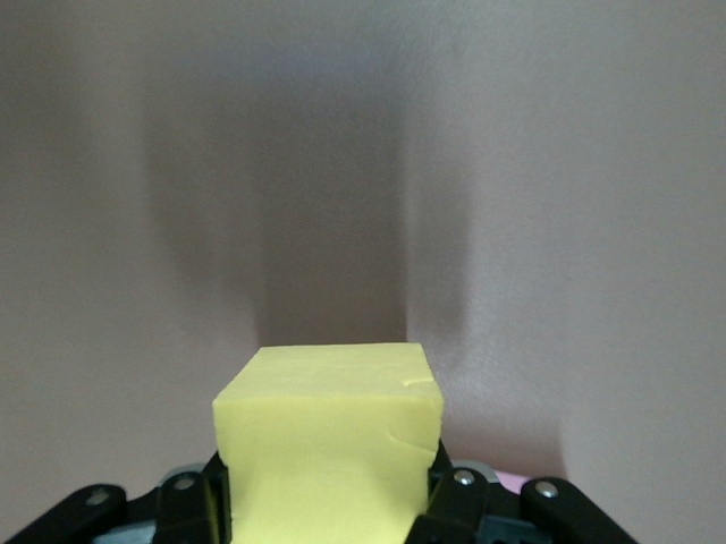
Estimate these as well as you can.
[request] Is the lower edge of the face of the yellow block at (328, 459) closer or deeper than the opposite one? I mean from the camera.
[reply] Deeper
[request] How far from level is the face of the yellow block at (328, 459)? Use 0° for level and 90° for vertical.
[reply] 3 degrees
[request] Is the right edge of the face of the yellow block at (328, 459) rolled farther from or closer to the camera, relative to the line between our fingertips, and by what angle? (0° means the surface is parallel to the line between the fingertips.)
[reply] 1 degree closer
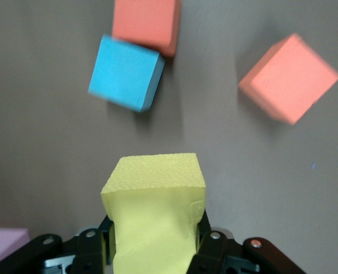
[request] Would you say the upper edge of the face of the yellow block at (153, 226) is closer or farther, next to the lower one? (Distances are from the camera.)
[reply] Closer
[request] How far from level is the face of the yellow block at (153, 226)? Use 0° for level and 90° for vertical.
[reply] 6 degrees
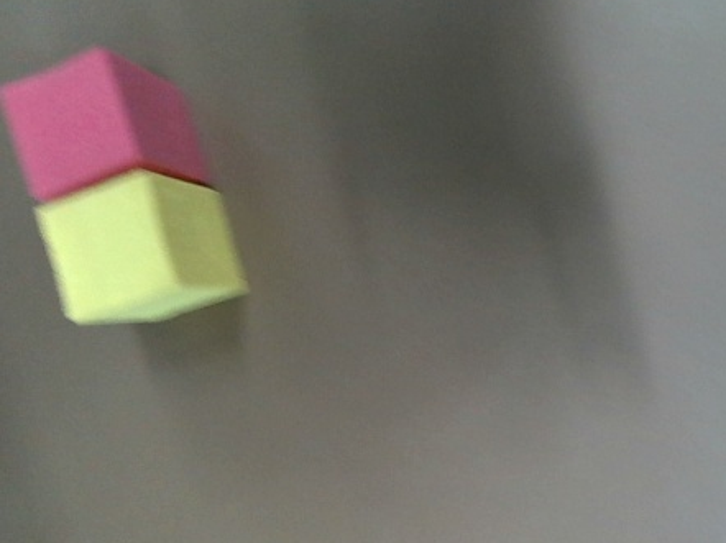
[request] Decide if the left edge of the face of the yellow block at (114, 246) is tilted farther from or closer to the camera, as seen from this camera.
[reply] Farther
